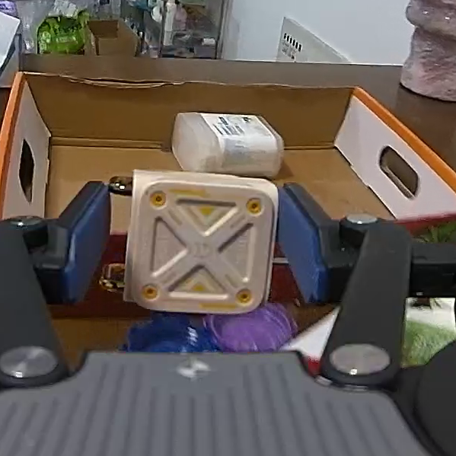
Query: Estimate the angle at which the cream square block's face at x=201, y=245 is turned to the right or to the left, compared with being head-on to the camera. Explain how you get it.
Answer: Normal (right, down, forward): (0.10, 0.32, -0.94)
Result: 3 degrees right
